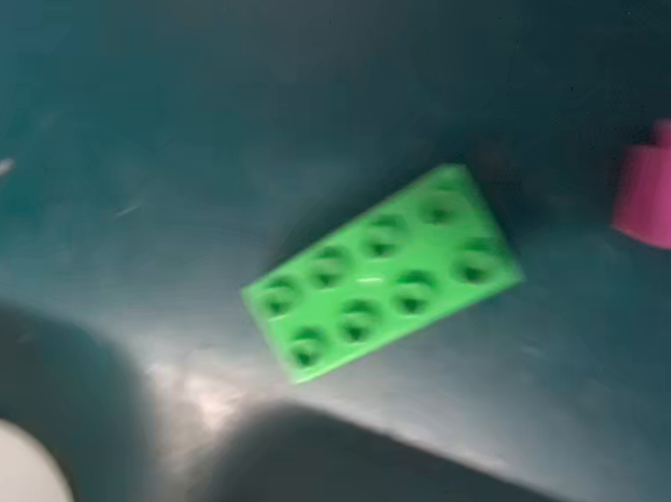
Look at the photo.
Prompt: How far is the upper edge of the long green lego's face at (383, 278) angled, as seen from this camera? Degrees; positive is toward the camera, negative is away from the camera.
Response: 13

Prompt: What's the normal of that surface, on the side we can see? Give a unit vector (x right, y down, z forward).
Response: x=-0.14, y=0.18, z=-0.97

